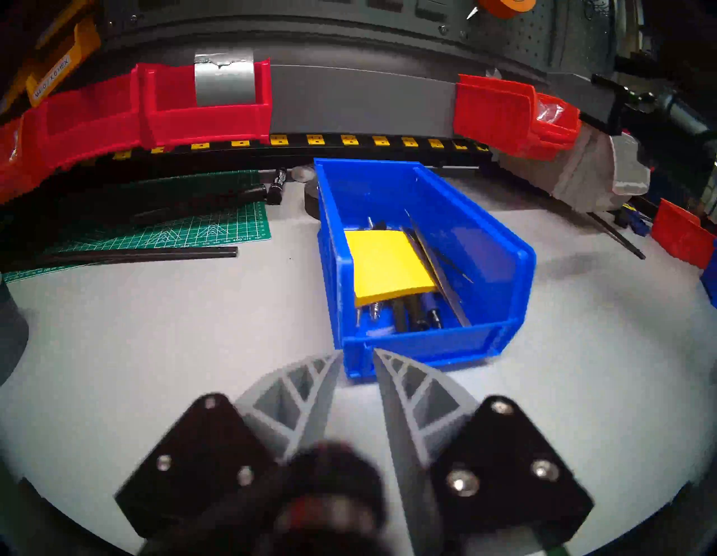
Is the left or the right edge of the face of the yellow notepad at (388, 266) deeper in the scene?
the right edge

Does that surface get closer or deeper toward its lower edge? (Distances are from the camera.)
closer

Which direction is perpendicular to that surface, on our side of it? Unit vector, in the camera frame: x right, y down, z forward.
(0.13, -0.73, -0.67)

